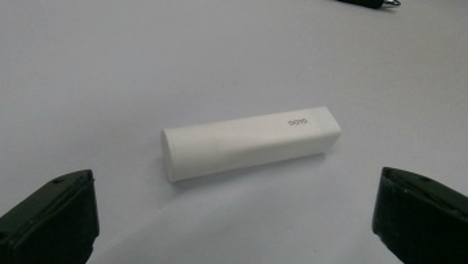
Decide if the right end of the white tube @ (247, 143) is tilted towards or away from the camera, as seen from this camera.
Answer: away
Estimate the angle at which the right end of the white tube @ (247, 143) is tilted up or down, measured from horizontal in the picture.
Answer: 10° up
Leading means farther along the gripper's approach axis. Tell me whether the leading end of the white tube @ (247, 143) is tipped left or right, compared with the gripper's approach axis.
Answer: right
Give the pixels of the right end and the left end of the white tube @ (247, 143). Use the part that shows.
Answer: (340, 127) and (162, 158)
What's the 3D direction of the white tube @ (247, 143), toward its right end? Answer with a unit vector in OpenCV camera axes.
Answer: x=0.92, y=-0.14, z=0.38
